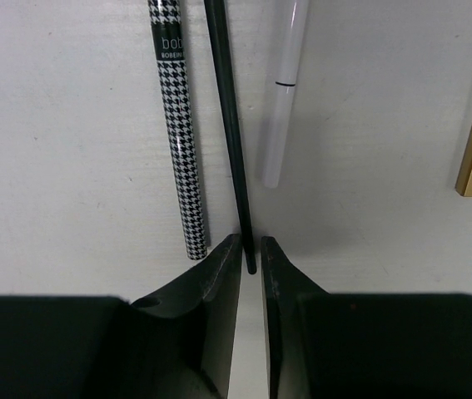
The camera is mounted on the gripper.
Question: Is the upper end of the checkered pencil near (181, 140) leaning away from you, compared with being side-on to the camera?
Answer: no

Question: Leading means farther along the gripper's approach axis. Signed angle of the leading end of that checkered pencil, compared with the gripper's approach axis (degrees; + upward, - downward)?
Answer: 71

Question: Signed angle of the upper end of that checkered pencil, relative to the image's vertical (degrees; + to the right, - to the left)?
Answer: -8

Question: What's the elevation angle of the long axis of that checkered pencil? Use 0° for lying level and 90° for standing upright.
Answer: 1°

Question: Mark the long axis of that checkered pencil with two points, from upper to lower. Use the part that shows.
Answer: (163, 0) and (197, 259)

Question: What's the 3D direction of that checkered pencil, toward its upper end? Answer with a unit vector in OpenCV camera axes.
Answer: x=-0.04, y=-0.86, z=-0.51

